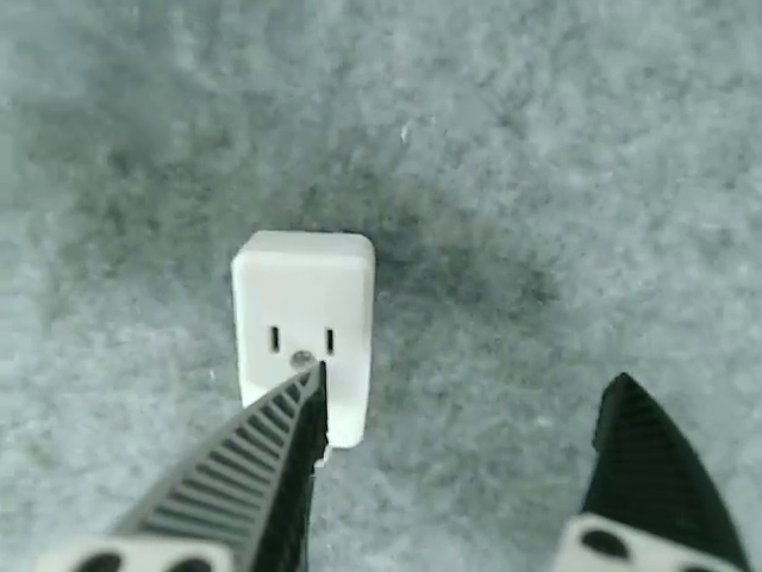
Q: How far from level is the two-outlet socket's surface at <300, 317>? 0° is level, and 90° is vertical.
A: 2 degrees
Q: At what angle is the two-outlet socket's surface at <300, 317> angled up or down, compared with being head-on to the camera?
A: 29 degrees down
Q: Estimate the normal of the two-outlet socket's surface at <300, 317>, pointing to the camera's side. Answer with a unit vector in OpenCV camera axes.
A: x=-0.05, y=0.43, z=-0.90
